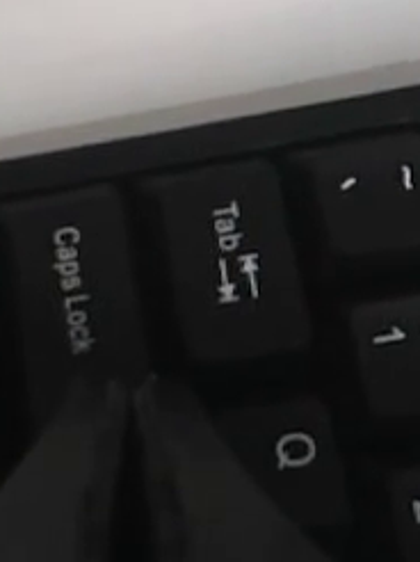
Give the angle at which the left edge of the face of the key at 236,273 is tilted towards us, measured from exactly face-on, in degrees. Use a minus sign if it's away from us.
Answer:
3
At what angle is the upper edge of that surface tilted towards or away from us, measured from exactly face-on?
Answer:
17 degrees away
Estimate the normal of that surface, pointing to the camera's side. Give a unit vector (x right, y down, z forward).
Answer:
[0.04, -0.28, -0.96]
